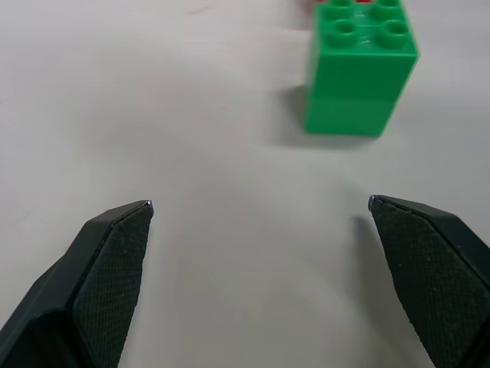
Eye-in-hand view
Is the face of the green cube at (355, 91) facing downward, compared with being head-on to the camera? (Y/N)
Y
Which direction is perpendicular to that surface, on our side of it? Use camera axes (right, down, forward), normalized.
(-0.09, 0.77, -0.63)
